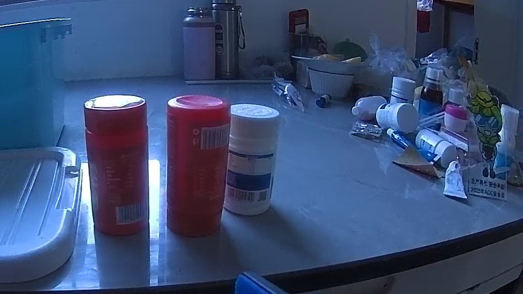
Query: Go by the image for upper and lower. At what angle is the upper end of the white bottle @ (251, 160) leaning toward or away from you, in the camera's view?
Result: 21° toward
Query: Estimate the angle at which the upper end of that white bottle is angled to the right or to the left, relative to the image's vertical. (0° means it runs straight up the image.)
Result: 5° right
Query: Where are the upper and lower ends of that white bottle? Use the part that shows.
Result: (255, 104) and (245, 216)
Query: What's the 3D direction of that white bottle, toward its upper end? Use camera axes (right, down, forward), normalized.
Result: (0.10, -0.95, -0.31)
